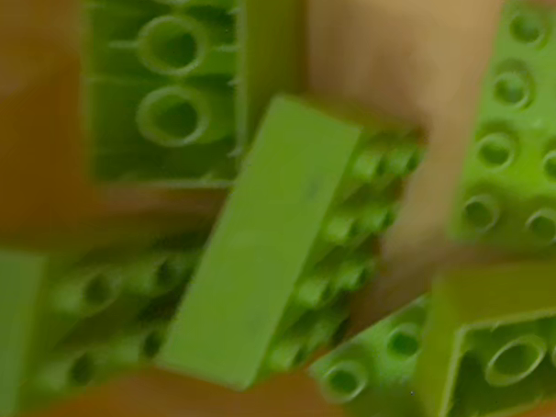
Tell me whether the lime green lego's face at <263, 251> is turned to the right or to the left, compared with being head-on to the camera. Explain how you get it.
Normal (right, down, forward): [-0.48, 0.09, -0.87]
Result: to the left
